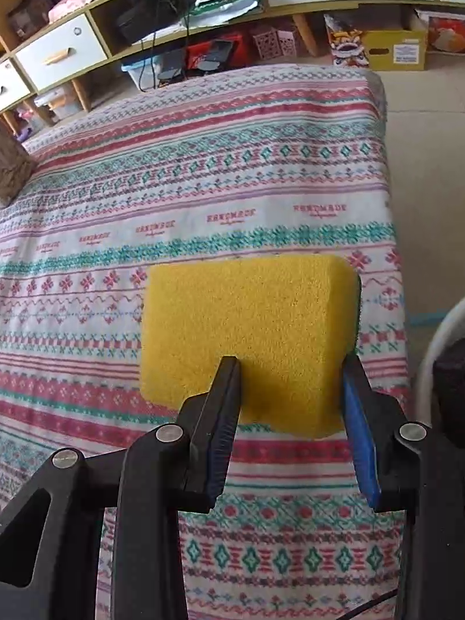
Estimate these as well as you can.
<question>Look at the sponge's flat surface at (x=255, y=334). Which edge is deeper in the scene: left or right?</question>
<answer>left</answer>
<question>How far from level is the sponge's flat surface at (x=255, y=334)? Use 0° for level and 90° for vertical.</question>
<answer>21 degrees</answer>
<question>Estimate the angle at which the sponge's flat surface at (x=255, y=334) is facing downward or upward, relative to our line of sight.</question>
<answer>4 degrees up</answer>
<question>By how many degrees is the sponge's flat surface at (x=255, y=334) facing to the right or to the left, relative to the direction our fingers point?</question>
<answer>26 degrees left</answer>
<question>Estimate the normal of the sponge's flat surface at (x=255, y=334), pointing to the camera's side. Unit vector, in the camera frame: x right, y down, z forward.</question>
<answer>x=-0.53, y=-0.12, z=-0.84</answer>
